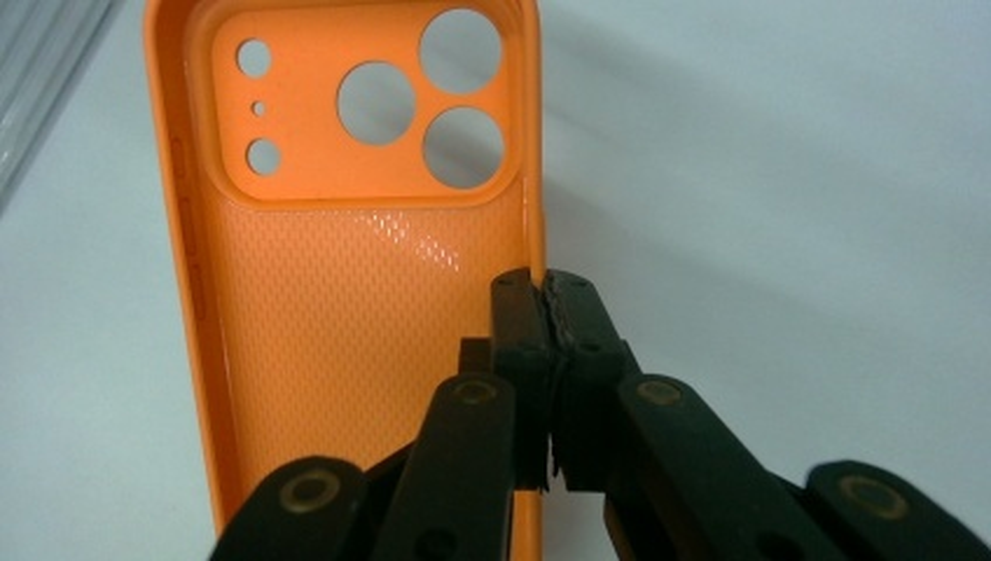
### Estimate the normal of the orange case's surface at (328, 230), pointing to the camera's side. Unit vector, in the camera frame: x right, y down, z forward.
(-0.03, 0.19, -0.98)

